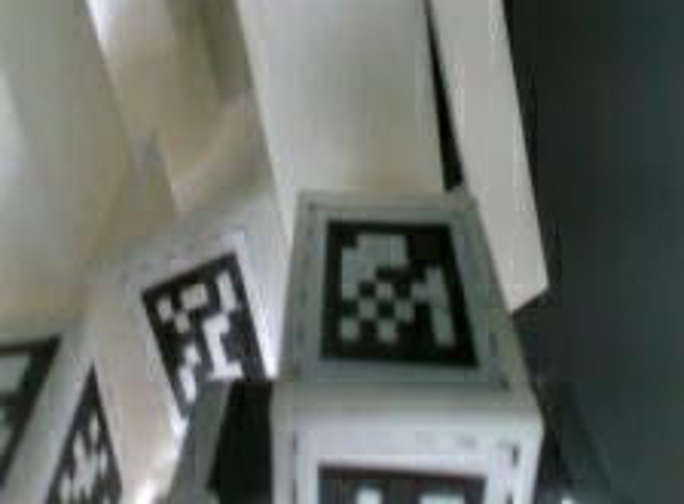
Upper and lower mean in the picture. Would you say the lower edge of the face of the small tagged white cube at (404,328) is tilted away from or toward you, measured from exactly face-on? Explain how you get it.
Normal (right, down, forward): x=0.03, y=-0.82, z=-0.58
Result: toward

